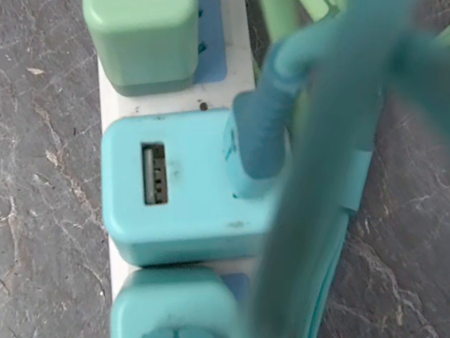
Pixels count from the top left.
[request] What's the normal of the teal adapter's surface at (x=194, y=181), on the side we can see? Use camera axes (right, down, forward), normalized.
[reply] (0.05, -0.26, -0.97)
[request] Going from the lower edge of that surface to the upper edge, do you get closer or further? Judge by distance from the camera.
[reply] Further.
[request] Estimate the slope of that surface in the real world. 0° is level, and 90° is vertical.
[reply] 7 degrees.
